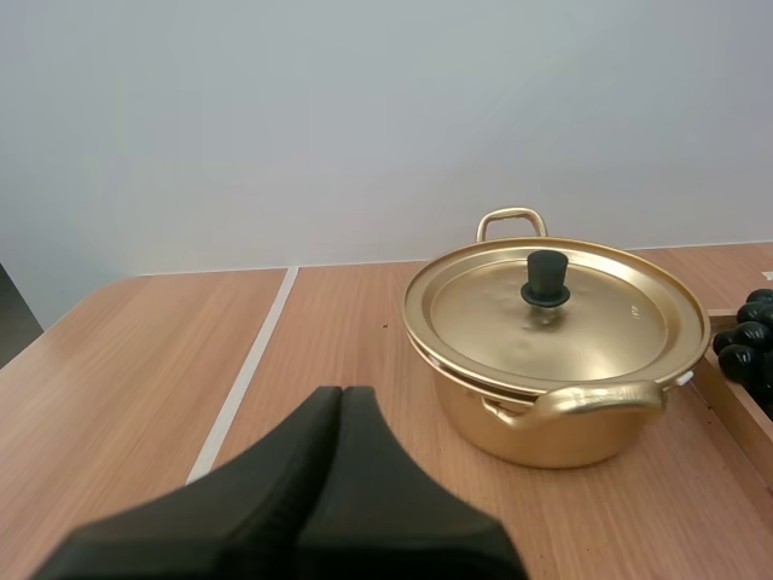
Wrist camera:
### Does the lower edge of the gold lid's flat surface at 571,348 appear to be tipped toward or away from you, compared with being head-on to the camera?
toward

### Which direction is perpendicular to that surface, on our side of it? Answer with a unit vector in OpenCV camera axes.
[-0.08, -0.86, -0.50]

